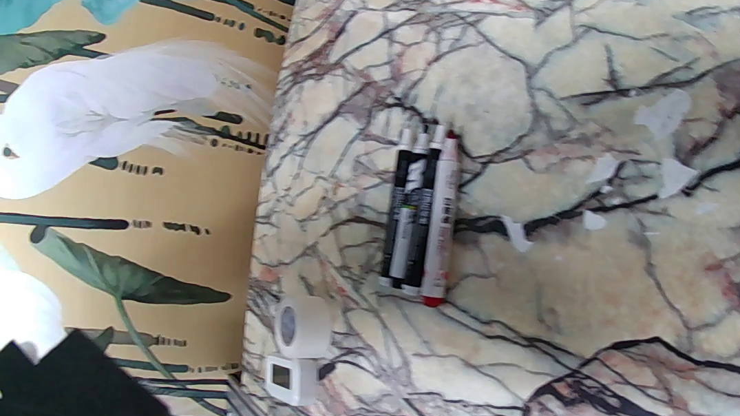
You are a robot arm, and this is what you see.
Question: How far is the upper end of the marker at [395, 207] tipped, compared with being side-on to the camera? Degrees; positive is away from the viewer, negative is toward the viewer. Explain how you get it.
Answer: Ends: upper [408, 128]; lower [382, 285]
Axis, lower to upper (right, down, forward): [0.17, -0.98, 0.08]
Result: 5

